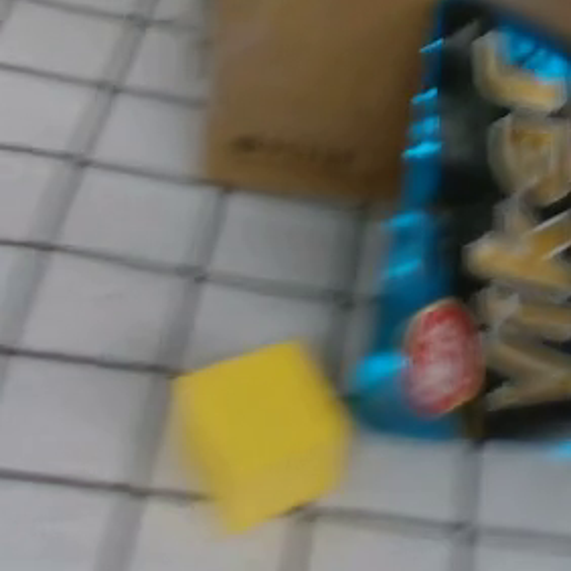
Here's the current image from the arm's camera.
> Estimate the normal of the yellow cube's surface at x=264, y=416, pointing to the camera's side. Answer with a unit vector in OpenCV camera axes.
x=0.06, y=-0.61, z=-0.79
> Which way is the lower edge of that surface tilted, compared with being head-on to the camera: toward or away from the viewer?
toward
